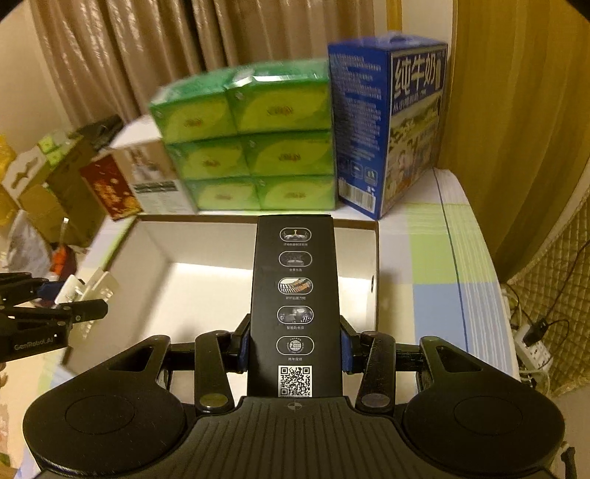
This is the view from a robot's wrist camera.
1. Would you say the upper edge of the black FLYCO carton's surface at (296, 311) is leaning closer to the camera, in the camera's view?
No.
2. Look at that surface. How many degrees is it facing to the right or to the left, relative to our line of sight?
2 degrees left.
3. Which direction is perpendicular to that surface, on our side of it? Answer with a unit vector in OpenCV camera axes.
(-0.03, -0.58, -0.82)
